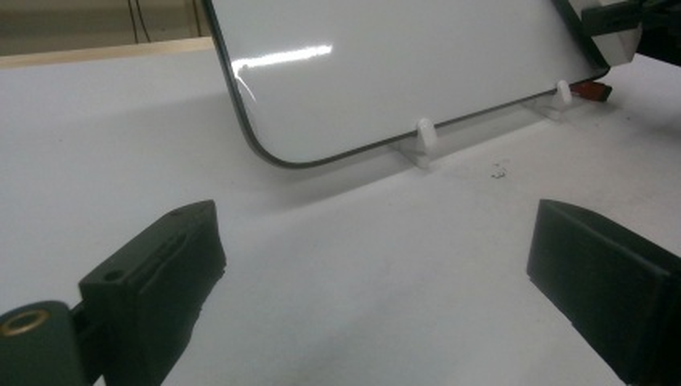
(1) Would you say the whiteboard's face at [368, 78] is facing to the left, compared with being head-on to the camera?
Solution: No
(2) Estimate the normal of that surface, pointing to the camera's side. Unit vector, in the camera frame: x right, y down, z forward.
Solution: [0.44, -0.03, -0.90]
